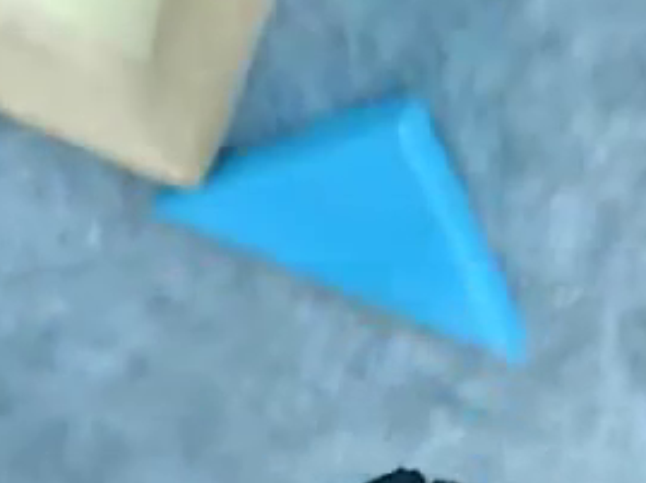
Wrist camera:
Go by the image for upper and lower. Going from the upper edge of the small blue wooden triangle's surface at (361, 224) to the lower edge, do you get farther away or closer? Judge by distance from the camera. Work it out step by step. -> Normal (right, down, forward): (-0.26, 0.63, -0.74)
Result: farther away
